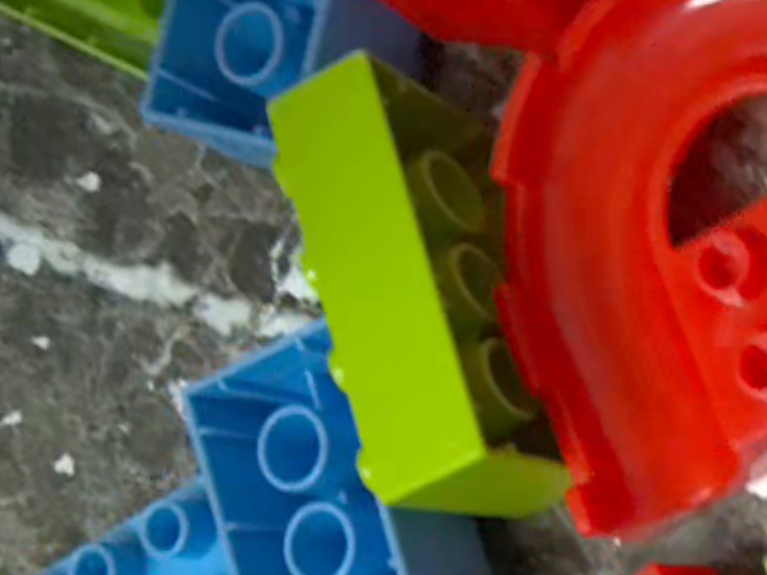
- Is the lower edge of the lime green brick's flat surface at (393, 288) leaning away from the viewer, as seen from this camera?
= No
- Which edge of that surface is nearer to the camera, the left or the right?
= Right
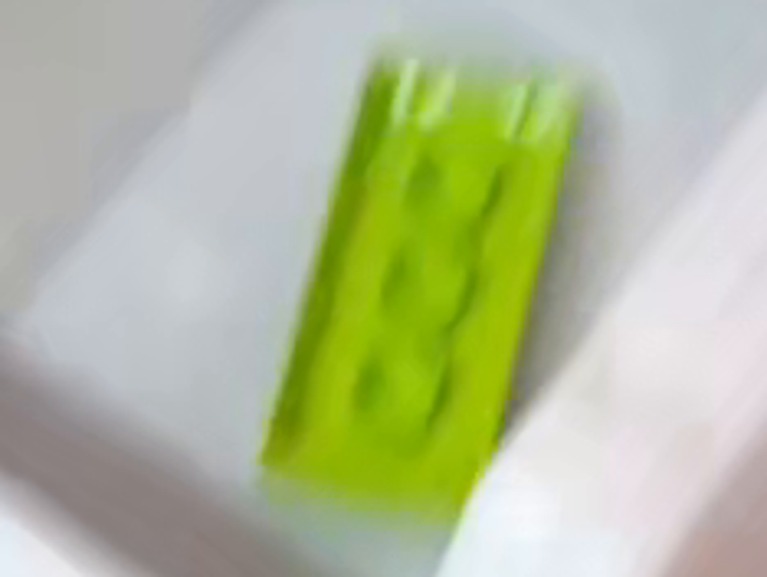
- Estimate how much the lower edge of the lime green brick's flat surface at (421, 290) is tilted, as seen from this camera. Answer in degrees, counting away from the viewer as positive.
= -32
